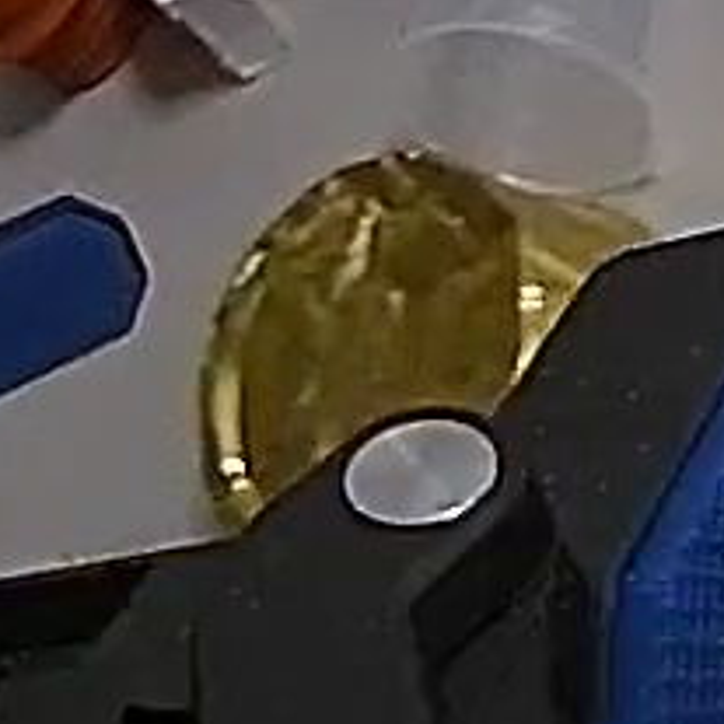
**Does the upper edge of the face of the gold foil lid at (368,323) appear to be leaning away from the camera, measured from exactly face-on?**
Yes.

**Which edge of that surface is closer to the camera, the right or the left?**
The right edge.

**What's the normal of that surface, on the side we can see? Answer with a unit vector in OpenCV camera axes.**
[-0.62, -0.33, -0.71]

